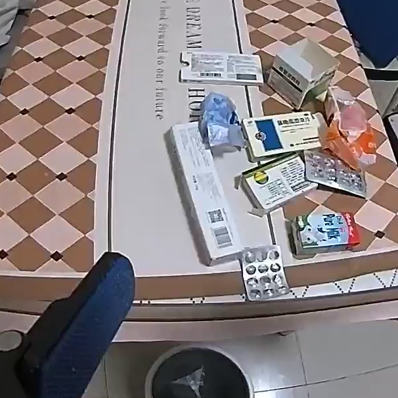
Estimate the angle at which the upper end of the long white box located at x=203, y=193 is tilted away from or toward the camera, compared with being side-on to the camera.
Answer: away from the camera by 26 degrees
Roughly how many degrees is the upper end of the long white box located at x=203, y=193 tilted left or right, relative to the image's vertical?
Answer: left by 18 degrees
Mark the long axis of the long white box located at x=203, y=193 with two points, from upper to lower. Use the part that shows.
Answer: x=181, y=123 and x=227, y=262
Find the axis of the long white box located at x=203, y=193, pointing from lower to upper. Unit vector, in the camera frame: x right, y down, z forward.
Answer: (-0.28, -0.87, 0.42)
